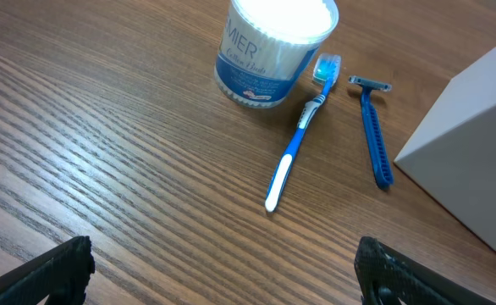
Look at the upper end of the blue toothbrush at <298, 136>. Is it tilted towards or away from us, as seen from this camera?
Away from us
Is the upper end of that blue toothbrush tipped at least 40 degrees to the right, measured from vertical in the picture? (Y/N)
N
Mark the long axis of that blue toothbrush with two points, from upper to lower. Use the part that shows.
<336, 54> and <264, 210>
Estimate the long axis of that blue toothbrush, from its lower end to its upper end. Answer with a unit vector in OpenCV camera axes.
[0.42, -0.73, 0.55]
